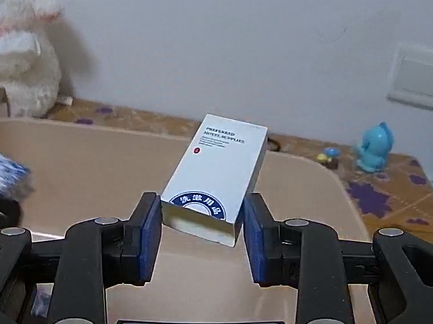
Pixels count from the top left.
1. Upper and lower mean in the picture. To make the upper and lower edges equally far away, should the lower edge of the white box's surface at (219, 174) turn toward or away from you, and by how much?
turn it away from me by 40°
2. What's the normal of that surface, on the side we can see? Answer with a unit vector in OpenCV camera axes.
(0.06, -0.66, -0.74)
